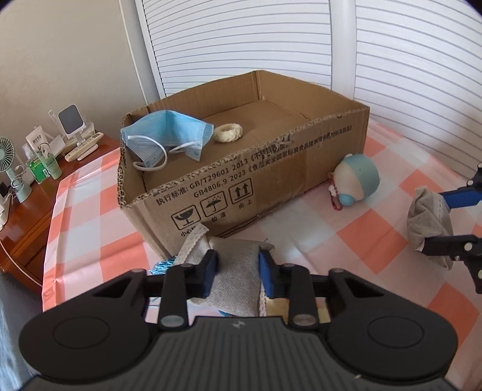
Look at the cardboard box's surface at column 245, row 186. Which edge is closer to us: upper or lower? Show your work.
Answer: Normal (right, down, forward): (0.46, 0.57, -0.69)
Result: Upper
